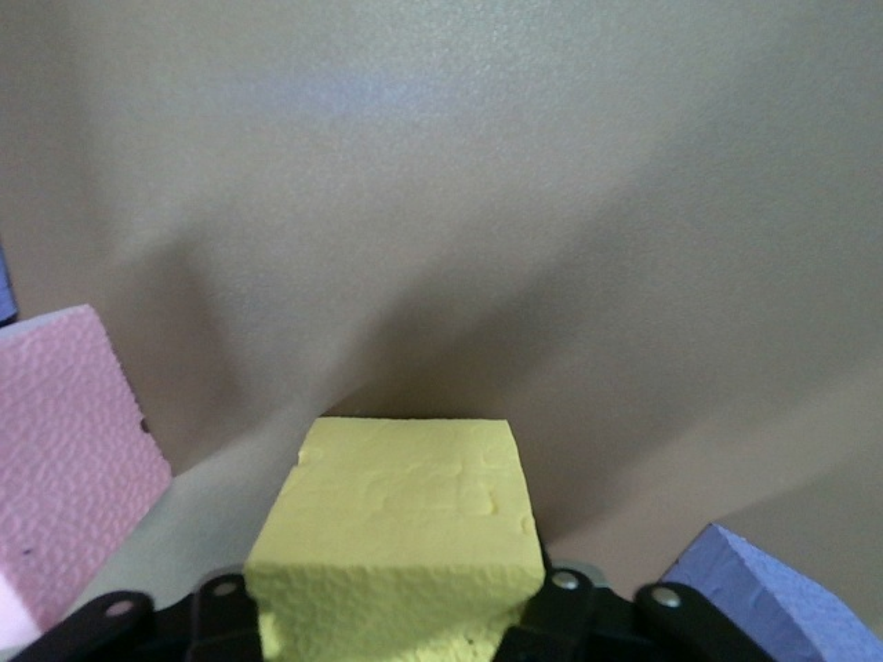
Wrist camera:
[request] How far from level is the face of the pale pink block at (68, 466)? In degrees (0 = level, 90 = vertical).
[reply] 89 degrees
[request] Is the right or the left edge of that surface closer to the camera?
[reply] Left
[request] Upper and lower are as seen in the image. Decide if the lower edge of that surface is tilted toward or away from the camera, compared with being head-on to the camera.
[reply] Toward
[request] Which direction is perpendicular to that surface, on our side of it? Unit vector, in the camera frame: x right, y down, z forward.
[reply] (0.97, -0.24, -0.07)
